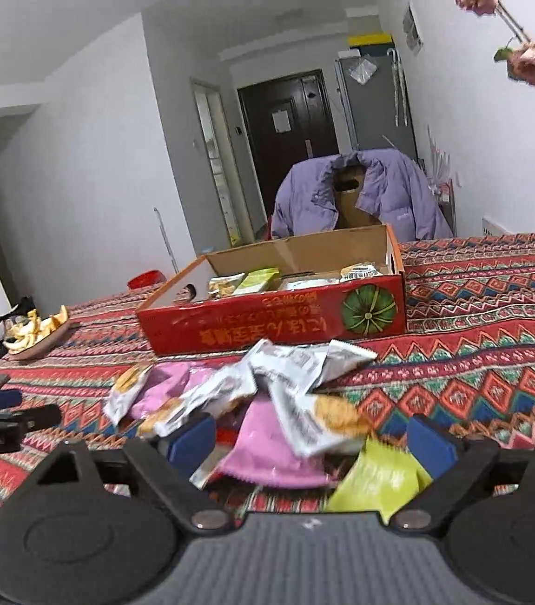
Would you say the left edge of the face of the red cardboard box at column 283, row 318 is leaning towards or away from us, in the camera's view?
Away.
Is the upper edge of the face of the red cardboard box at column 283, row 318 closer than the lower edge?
Yep.
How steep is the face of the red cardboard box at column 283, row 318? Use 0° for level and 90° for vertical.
88°.
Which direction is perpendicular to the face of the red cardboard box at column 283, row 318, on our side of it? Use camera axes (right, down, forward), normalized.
[-0.24, 0.48, -0.84]
